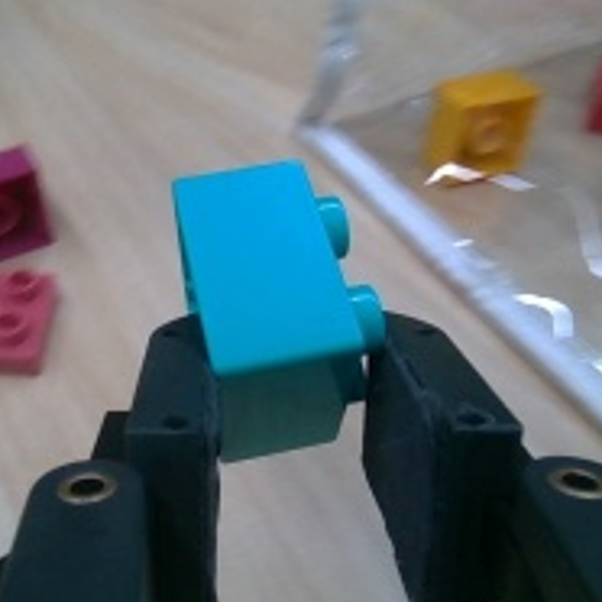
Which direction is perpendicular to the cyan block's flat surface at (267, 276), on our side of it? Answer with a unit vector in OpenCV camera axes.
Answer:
[0.04, -0.52, -0.85]
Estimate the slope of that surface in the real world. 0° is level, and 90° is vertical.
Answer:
10 degrees
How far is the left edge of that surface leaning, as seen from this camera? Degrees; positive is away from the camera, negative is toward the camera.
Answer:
0
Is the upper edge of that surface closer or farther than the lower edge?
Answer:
farther
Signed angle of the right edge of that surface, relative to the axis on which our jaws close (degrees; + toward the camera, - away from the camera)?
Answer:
3
